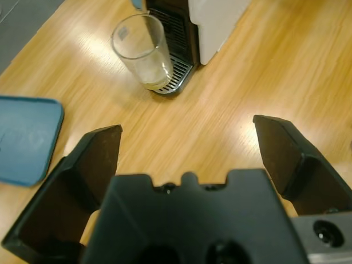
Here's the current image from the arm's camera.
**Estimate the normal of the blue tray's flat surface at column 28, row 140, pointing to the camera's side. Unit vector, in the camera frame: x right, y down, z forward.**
(-0.17, -0.27, -0.95)

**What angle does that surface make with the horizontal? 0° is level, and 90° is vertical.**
0°

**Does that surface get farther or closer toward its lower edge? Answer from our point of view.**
Closer

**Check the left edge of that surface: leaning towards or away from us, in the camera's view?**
Away from us

